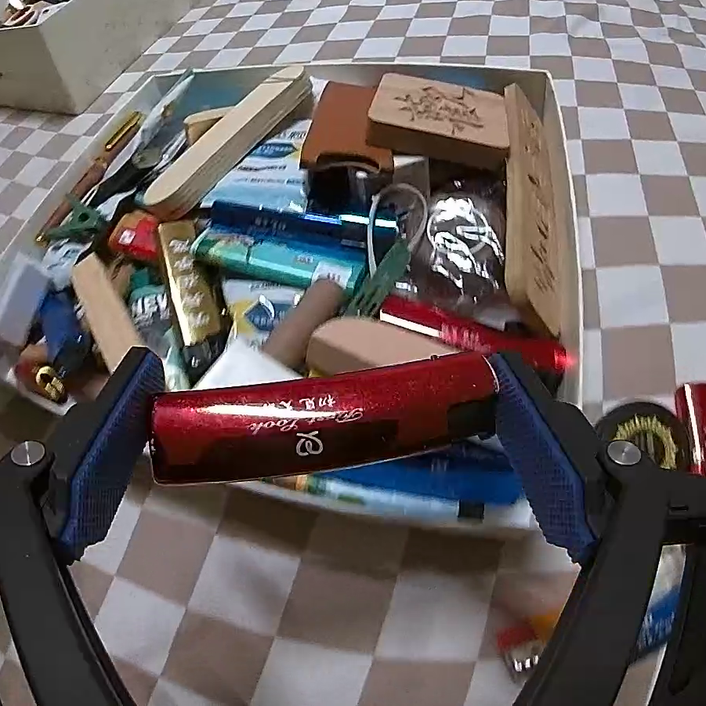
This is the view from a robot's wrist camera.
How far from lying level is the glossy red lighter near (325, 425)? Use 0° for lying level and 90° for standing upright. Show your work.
Ends: right (497, 385); left (150, 447)
Axis, left to right (right, down, forward): [0.96, -0.17, 0.21]
Up: [-0.13, -0.43, -0.89]
Result: 14°

